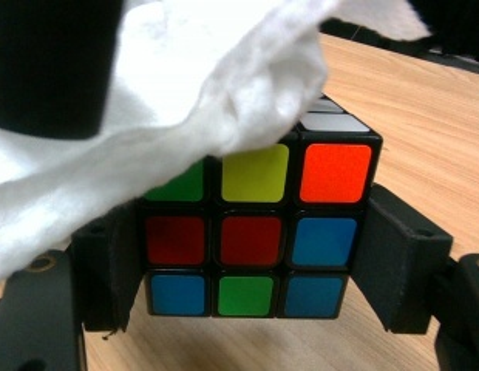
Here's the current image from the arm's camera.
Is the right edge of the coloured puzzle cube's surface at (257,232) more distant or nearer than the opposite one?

more distant

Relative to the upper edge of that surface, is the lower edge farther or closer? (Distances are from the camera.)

farther

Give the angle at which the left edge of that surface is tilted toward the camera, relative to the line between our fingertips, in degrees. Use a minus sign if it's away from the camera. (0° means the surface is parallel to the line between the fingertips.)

0

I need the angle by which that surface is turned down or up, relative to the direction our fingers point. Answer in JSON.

{"direction": "down", "degrees": 5}

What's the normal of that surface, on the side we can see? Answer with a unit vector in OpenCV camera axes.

x=0.08, y=0.38, z=-0.92

